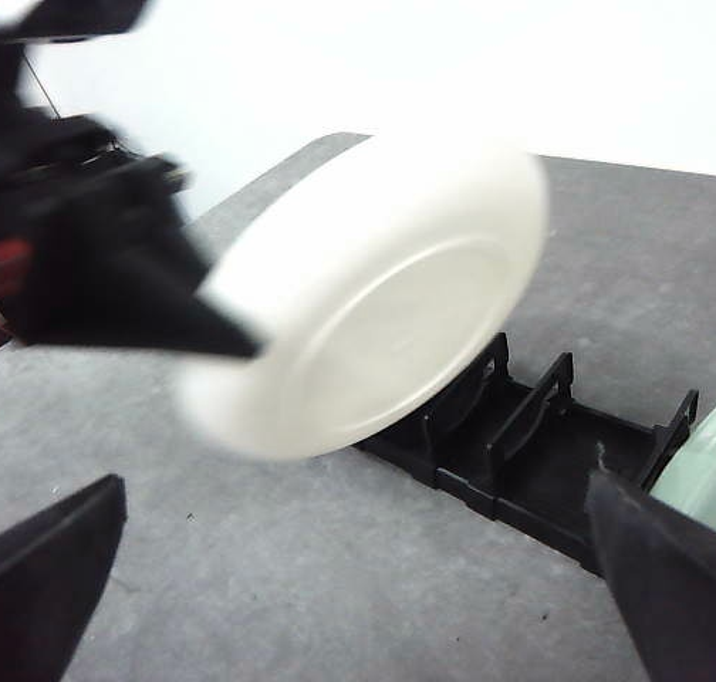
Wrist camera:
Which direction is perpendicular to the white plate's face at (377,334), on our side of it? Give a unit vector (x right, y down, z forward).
(0.54, 0.65, -0.54)

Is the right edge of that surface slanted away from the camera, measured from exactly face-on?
yes

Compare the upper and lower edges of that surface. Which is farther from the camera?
the lower edge

